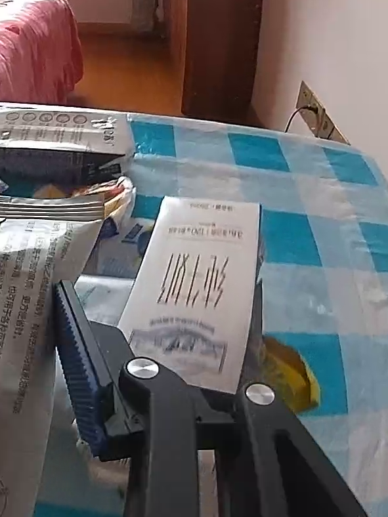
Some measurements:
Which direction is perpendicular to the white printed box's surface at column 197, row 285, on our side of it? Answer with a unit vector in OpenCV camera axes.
(-0.03, -0.70, -0.71)
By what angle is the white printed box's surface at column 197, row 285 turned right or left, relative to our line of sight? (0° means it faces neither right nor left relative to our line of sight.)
left by 1 degree
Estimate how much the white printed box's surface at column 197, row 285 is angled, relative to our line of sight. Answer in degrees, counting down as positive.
-41
